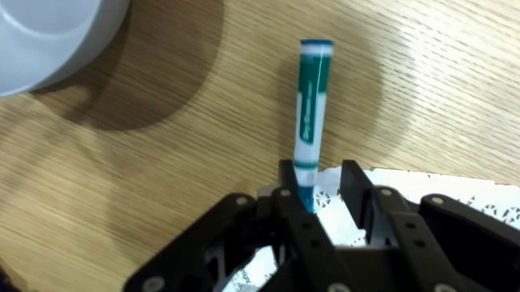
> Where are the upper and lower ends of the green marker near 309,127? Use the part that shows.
315,39 and 303,211
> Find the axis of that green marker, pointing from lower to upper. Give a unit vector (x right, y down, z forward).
(0.02, -0.96, -0.29)
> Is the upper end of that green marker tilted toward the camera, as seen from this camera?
yes
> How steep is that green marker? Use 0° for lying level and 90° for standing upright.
3°
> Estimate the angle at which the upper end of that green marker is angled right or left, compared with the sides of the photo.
right by 4°
